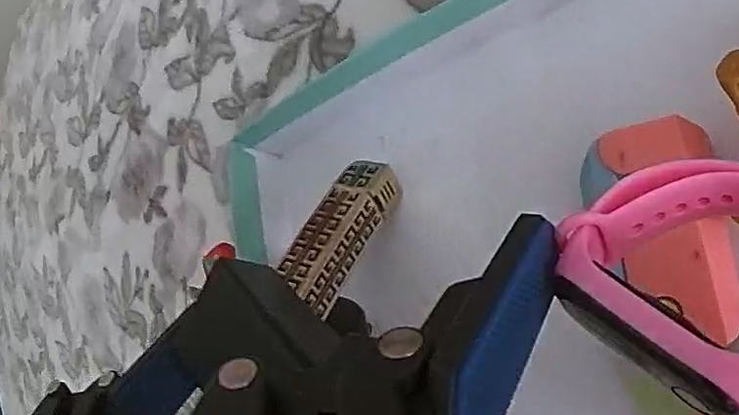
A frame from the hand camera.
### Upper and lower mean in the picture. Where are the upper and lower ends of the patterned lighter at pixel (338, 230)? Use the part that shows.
(383, 160) and (296, 300)

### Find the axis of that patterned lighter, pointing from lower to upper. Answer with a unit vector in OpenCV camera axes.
[0.51, -0.75, 0.42]

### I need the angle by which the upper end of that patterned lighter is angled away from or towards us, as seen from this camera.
22 deg away from us

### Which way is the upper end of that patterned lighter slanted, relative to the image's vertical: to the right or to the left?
to the right

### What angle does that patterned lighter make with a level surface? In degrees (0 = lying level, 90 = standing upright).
34 deg

